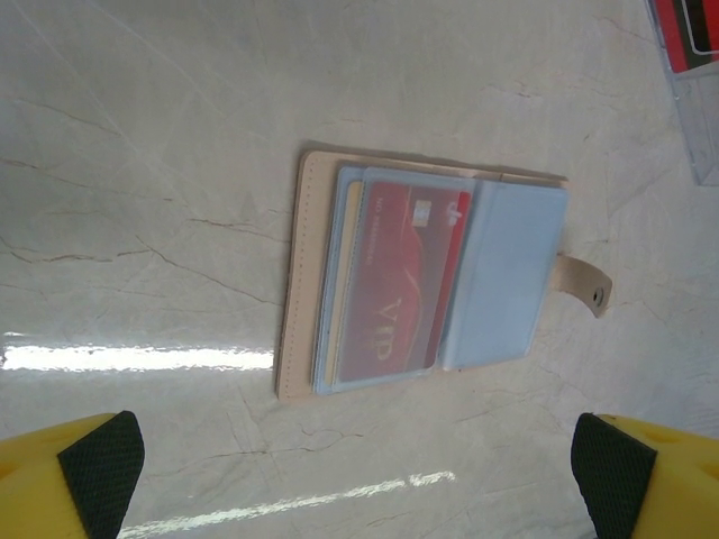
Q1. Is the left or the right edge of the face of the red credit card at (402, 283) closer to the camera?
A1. Left

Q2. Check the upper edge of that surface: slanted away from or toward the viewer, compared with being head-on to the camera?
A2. Toward

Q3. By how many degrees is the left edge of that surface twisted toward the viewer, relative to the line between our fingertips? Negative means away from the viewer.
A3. 29

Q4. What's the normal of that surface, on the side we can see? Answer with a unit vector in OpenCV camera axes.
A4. [0.50, 0.29, -0.81]

